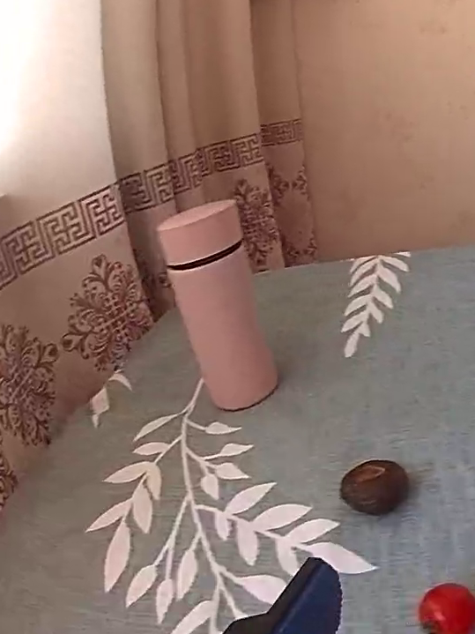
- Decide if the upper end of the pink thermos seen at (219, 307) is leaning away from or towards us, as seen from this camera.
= towards
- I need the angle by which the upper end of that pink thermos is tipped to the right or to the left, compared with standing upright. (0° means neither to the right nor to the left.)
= right by 4 degrees
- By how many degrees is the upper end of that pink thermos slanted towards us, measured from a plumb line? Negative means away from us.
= 0
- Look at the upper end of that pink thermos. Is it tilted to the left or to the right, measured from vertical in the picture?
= left
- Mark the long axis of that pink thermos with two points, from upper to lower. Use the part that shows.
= (201, 205) and (244, 409)
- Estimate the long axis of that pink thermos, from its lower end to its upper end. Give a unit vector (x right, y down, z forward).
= x=-0.21, y=-0.90, z=-0.39
